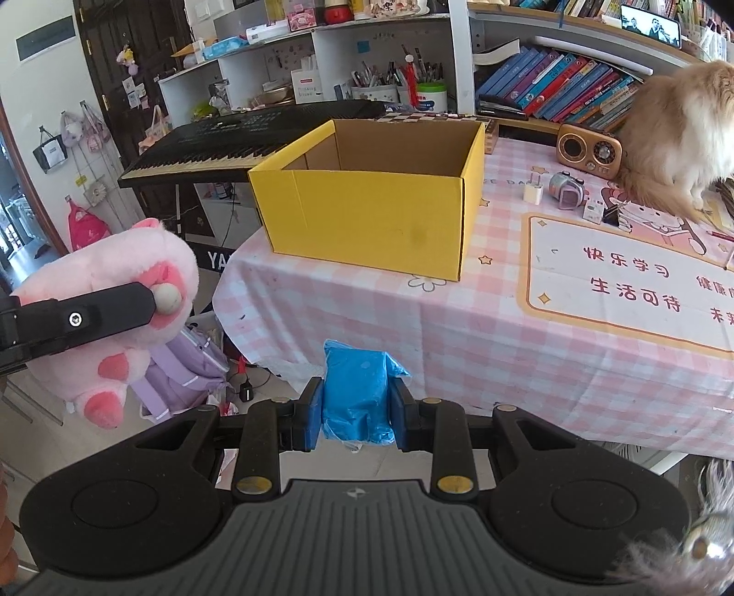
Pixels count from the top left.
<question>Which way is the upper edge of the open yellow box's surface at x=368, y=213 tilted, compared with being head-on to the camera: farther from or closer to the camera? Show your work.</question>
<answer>Normal (right, down, forward): [-0.37, 0.67, -0.65]
Result: Closer.</answer>
